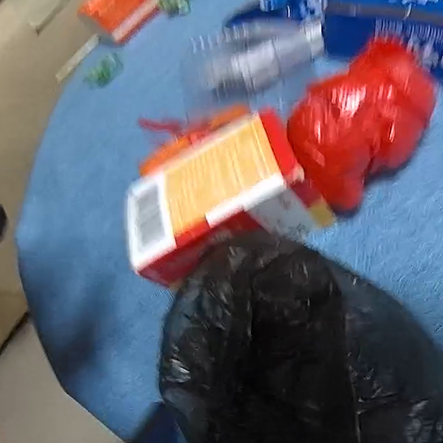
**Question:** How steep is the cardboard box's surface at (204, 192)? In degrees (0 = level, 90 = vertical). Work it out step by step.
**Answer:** Normal (right, down, forward): [-0.50, -0.45, -0.74]
Up: [-0.51, -0.48, -0.71]
Result: 2 deg.

